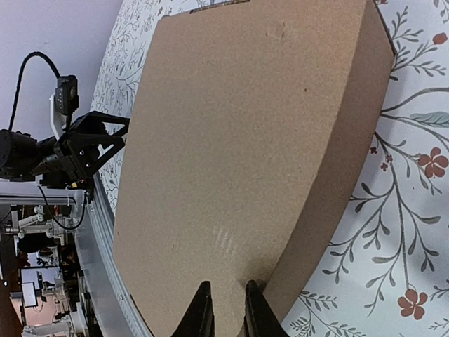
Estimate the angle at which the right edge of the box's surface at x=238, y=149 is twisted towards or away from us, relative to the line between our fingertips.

Towards by 45 deg

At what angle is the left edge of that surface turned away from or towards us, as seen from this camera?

Away by 43 deg

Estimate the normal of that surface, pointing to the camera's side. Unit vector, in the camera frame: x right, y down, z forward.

[-0.72, -0.04, -0.70]

